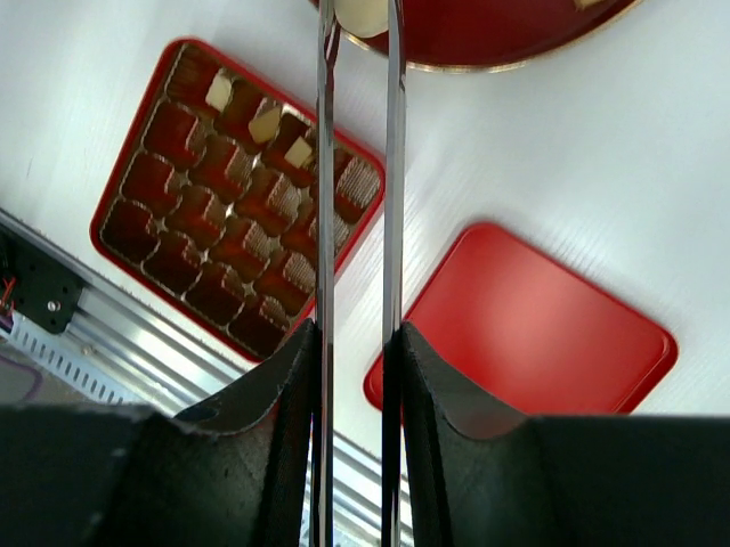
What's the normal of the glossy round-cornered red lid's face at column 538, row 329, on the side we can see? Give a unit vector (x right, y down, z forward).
x=-0.21, y=0.24, z=-0.95
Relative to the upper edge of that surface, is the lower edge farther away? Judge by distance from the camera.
yes
